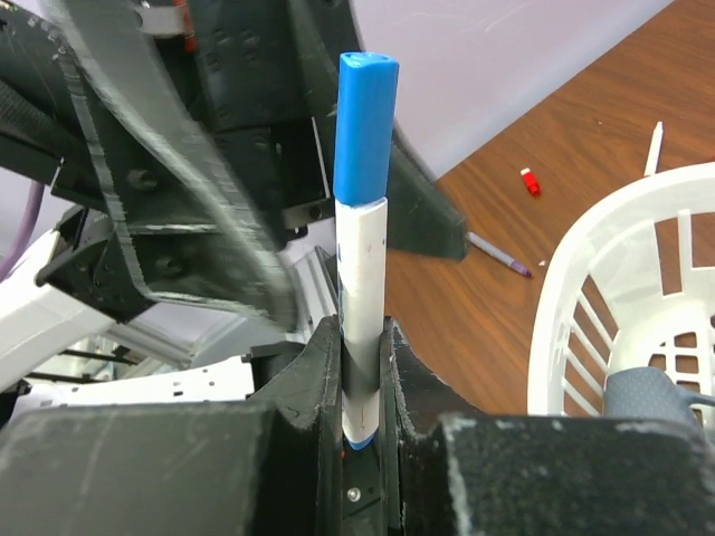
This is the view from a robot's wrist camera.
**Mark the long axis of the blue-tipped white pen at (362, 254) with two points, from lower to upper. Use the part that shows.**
(360, 448) and (364, 52)

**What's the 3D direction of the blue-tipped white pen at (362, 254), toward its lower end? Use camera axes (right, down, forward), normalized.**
x=0.00, y=0.85, z=0.52

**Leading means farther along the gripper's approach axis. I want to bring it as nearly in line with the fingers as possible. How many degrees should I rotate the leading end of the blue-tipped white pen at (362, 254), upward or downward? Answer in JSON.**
{"turn": "down", "degrees": 72}

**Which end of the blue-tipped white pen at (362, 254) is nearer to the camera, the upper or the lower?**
upper

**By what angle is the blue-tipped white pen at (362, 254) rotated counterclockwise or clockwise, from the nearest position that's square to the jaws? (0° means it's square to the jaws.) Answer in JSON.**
{"direction": "CW", "degrees": 1}

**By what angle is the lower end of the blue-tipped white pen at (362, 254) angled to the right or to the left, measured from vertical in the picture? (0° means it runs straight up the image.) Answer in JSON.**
{"direction": "left", "degrees": 1}

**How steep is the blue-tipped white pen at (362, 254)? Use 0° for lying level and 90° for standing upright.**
51°

